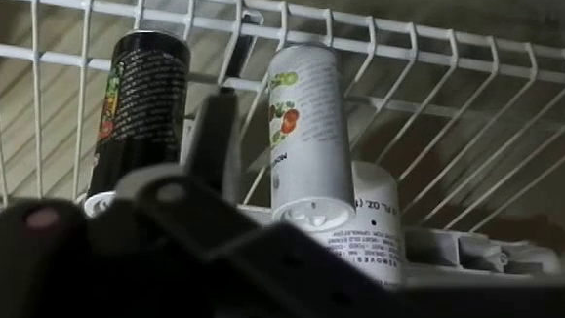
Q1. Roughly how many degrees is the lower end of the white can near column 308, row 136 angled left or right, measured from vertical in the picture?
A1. right by 4 degrees

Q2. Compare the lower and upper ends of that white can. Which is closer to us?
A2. lower

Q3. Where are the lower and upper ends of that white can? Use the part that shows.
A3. column 314, row 232 and column 302, row 45

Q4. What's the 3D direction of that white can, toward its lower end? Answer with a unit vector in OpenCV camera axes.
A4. (0.04, 0.91, -0.41)

